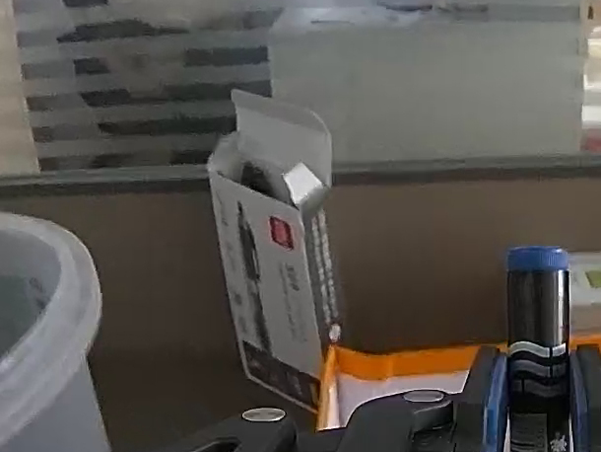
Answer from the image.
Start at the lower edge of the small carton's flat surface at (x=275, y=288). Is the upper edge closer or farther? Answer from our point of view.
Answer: closer
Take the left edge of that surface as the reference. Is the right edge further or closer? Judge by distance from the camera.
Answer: closer
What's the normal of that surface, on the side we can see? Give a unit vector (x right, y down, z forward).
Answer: x=-0.68, y=0.43, z=-0.59
